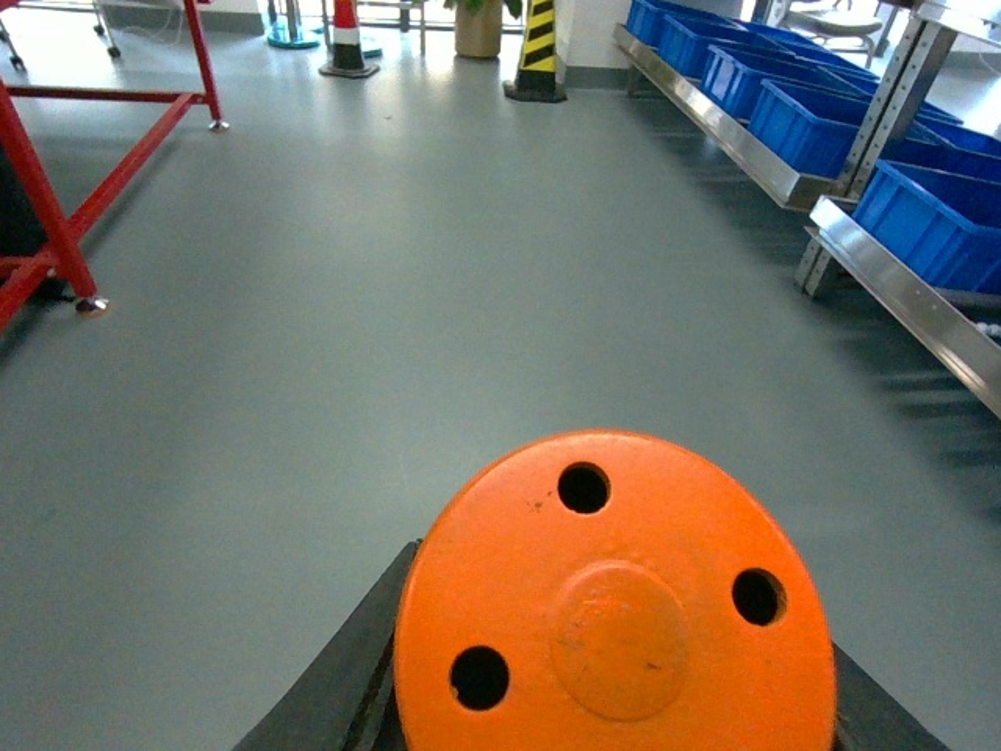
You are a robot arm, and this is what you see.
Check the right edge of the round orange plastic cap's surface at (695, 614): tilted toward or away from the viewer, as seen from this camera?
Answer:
away from the viewer
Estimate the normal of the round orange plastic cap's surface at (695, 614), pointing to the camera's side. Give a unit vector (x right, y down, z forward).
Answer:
x=0.08, y=-0.26, z=-0.96
